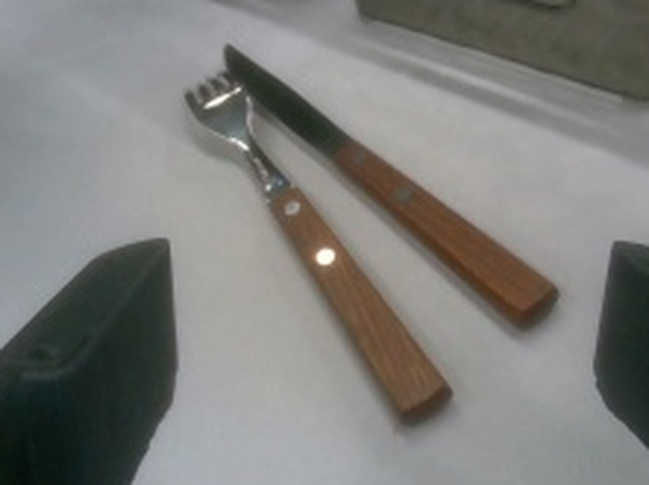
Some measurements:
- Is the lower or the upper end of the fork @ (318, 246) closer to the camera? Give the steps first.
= Ends: upper (201, 82); lower (435, 410)
Axis, lower to upper (right, down, forward): [-0.46, -0.63, 0.63]
Result: The lower end.
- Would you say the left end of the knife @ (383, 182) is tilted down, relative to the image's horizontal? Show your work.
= Ends: left (221, 53); right (545, 312)
Result: Nope.
